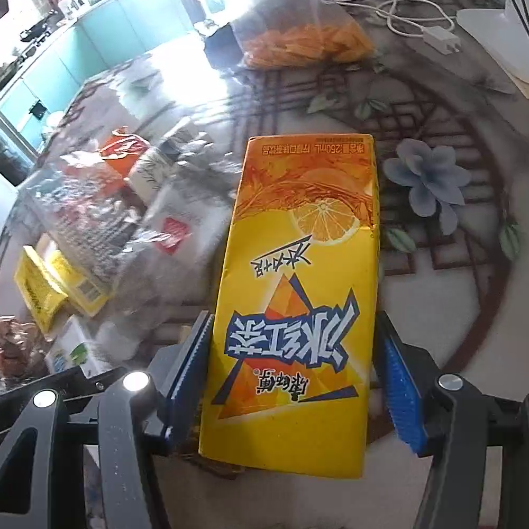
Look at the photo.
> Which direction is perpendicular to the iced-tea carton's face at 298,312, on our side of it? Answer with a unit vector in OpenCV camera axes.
x=-0.23, y=-0.37, z=-0.90
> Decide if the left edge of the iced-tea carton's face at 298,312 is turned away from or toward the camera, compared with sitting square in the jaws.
away
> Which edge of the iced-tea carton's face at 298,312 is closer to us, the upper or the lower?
lower
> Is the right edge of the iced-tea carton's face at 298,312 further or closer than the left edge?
closer
